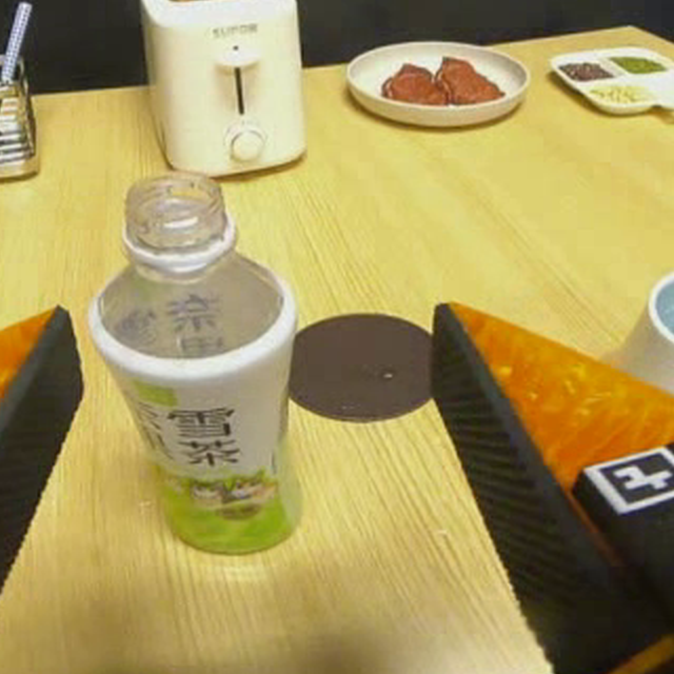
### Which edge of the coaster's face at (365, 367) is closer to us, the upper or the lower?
The lower edge.

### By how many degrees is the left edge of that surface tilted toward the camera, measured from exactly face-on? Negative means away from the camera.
2

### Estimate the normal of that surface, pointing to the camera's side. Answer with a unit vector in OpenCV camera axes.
x=0.00, y=-0.67, z=-0.74

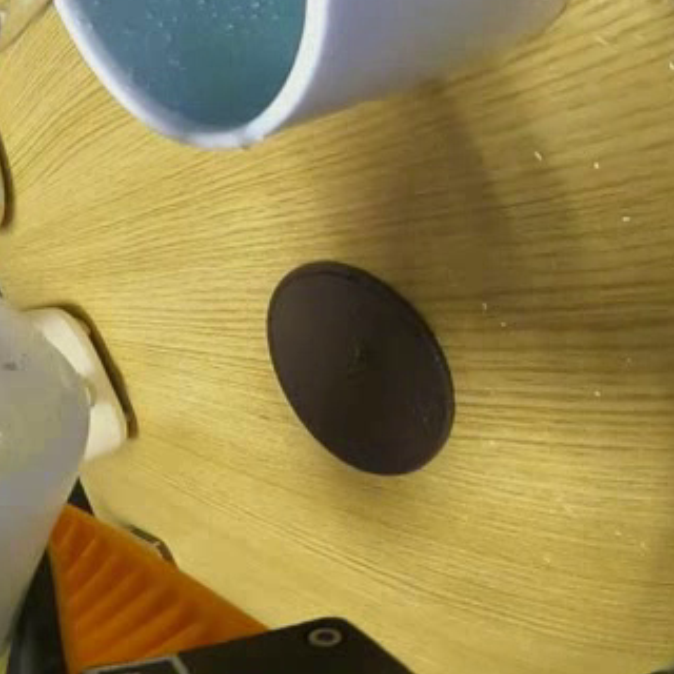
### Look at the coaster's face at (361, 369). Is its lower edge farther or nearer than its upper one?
Farther.

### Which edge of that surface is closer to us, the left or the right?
The right edge.

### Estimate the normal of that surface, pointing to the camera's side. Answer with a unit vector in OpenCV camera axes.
x=-0.69, y=0.43, z=-0.58

